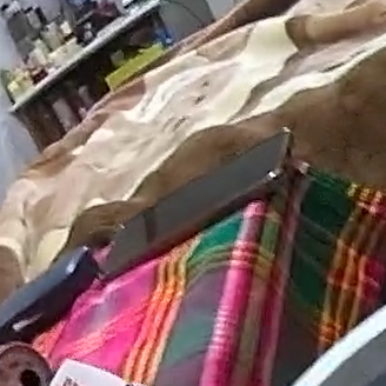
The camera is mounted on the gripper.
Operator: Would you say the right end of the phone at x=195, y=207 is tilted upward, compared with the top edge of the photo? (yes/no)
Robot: Yes.
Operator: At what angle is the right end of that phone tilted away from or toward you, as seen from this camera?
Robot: 25 degrees toward me.
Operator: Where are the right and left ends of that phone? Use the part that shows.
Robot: x=297, y=150 and x=96, y=269
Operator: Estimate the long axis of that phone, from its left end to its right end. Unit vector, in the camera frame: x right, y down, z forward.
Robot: [0.81, -0.42, -0.41]
